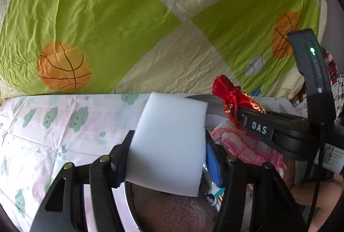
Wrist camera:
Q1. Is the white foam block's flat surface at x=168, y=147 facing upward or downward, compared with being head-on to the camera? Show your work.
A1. Normal (right, down, forward): [0.08, -0.54, -0.84]
Result: up

